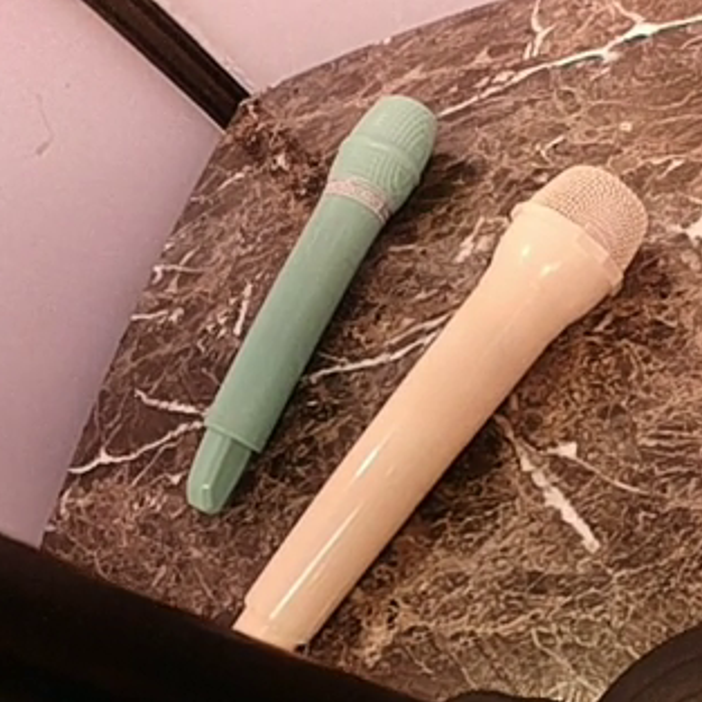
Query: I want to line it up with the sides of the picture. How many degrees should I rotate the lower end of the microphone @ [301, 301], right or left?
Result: Turn it right by 28 degrees.
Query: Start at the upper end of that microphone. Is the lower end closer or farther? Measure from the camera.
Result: Closer.
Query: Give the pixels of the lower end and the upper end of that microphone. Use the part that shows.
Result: [199, 509] and [415, 100]
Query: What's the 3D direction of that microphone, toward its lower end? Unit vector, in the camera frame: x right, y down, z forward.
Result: x=-0.43, y=0.88, z=-0.21
